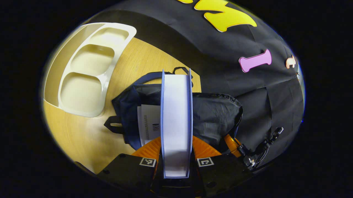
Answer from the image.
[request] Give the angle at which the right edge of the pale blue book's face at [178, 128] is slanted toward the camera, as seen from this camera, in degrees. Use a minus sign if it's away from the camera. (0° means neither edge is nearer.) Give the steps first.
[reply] Normal (right, down, forward): (0.05, -0.23, -0.97)
Result: -4
